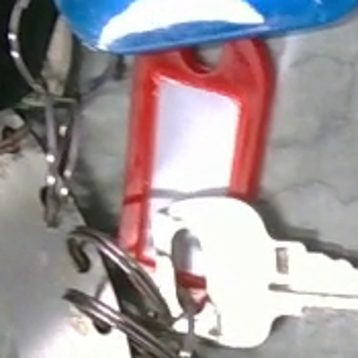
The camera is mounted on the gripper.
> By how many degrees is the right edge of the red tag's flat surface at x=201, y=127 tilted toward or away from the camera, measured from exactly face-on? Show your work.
Normal (right, down, forward): x=-0.49, y=0.22, z=-0.84
Result: Toward the camera by 29°
